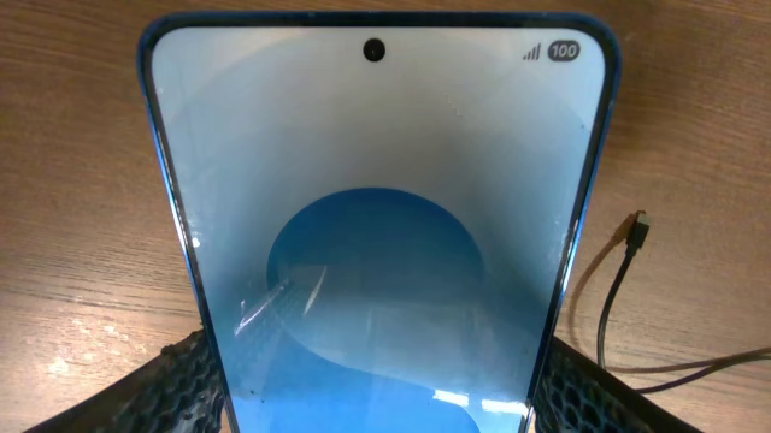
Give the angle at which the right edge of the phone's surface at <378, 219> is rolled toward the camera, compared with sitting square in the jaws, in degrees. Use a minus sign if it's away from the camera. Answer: 2
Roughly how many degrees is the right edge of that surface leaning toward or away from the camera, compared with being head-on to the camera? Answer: 4 degrees toward
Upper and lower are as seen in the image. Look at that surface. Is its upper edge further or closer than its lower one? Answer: closer
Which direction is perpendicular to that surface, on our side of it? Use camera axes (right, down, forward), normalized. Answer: x=-0.05, y=0.42, z=-0.91
